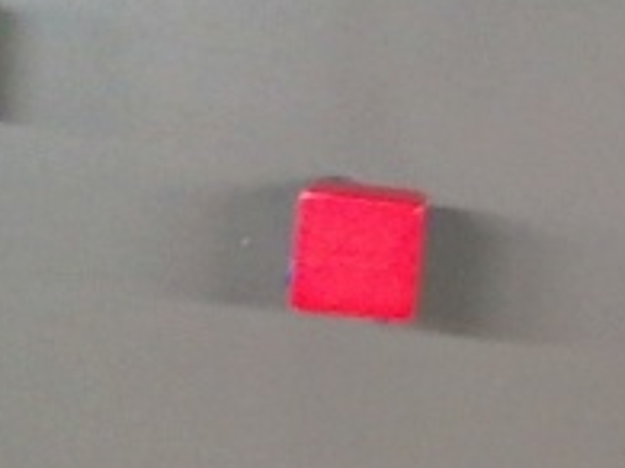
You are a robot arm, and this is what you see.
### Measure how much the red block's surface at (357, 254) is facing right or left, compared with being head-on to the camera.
6° left

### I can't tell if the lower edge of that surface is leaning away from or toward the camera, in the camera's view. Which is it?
away from the camera

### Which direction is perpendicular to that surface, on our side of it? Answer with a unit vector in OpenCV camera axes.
(-0.14, 0.13, -0.98)

